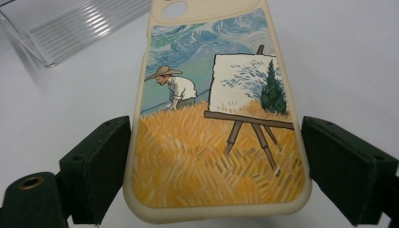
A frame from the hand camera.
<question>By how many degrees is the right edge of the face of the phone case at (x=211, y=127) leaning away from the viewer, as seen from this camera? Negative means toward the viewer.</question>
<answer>-2</answer>
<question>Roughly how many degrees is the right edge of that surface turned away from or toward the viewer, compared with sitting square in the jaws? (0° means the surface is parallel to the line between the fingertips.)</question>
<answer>6 degrees toward the viewer.</answer>
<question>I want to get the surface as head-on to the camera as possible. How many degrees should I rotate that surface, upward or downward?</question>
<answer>Turn it 20 degrees downward.</answer>
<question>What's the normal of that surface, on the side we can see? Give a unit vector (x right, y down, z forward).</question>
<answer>[-0.09, -0.40, -0.91]</answer>
